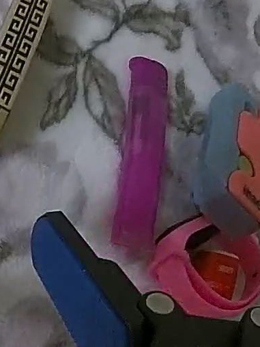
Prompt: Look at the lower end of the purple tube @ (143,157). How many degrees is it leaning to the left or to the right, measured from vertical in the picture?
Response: 7 degrees to the left

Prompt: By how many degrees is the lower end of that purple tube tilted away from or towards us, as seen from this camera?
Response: 16 degrees towards us

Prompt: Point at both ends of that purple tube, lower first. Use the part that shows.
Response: (125,255) and (150,57)

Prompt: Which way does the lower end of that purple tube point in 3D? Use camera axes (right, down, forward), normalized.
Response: [-0.13, 0.97, -0.22]

